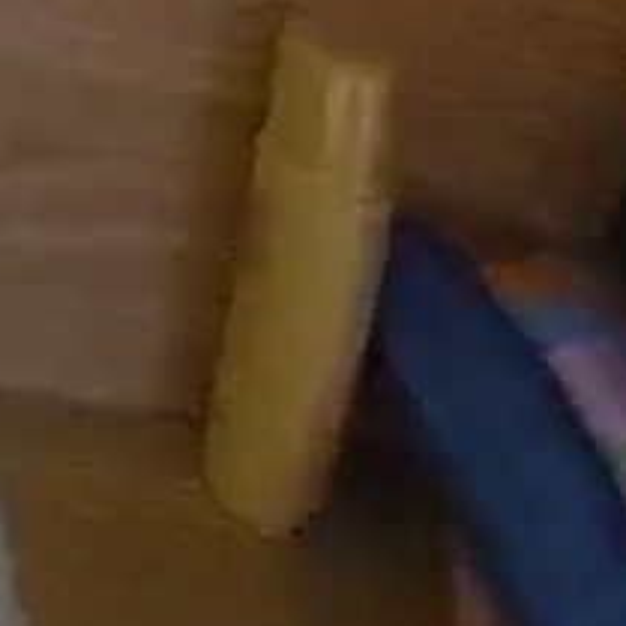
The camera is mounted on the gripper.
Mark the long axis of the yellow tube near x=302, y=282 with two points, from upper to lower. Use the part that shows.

x=343, y=32 and x=247, y=531

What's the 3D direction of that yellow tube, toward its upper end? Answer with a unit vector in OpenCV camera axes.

[0.24, -0.90, -0.36]

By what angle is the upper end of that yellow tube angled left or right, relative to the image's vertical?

11 degrees right

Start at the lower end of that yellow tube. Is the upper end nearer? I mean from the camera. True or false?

True

